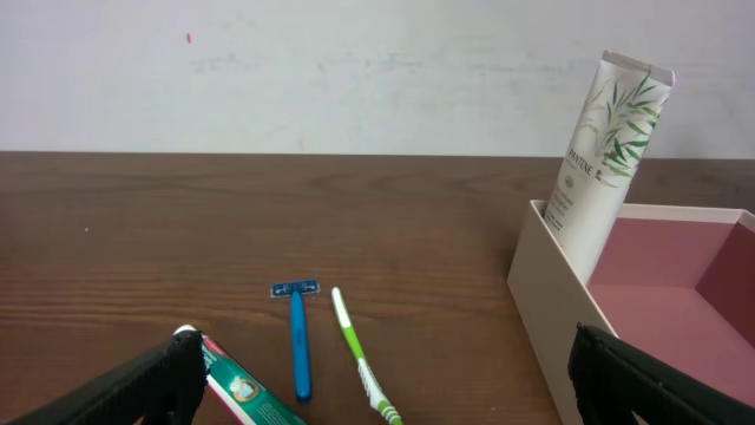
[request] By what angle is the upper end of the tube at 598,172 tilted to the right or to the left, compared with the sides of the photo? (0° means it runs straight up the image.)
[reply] to the right by 17°
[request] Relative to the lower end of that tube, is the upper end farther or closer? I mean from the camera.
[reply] closer
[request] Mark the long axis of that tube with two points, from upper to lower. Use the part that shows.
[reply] 635,53 and 565,278
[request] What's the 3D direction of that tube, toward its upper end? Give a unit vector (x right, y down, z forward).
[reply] [0.02, -0.88, -0.47]
